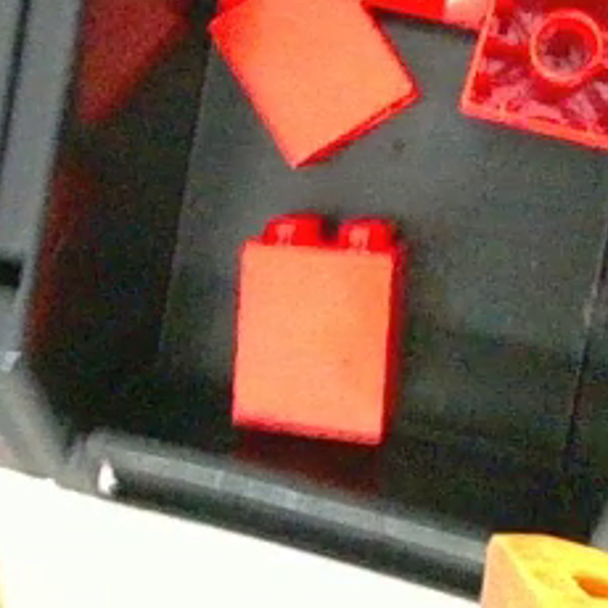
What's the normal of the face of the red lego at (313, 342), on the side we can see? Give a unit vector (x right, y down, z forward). [-0.17, 0.12, -0.98]
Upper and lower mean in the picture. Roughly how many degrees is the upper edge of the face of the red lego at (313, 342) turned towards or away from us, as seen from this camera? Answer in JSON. {"direction": "towards", "degrees": 9}
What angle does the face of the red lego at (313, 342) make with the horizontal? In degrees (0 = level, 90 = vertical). 3 degrees
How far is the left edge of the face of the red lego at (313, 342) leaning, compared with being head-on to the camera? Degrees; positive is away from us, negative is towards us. 9
